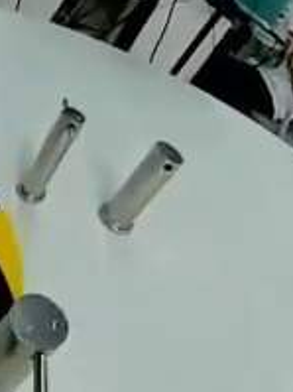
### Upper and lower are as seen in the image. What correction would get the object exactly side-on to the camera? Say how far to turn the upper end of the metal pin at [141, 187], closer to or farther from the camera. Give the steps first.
Ends: upper [173, 148]; lower [107, 226]
Axis, lower to upper (right, down, forward): [0.57, -0.65, -0.49]
Result: Turn it 30° farther from the camera

